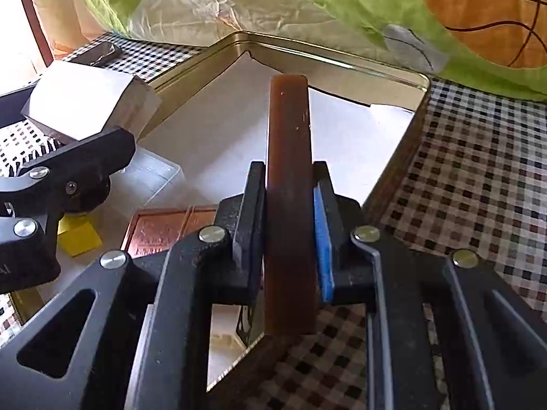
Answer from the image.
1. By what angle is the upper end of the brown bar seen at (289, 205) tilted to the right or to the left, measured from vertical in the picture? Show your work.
Ends: upper (289, 74); lower (289, 334)
Result: 0 deg.
